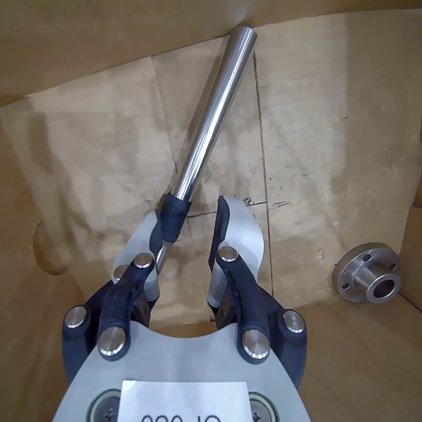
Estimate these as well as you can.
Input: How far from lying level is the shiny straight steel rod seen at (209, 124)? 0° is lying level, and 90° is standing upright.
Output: 3 deg
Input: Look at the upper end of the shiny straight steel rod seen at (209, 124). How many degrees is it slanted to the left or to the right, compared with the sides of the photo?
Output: To the right by 22 deg
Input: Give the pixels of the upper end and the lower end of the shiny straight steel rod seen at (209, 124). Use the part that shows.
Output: (248, 26) and (180, 199)
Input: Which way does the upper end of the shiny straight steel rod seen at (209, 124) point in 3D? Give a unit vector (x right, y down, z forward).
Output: [0.40, -0.88, -0.25]
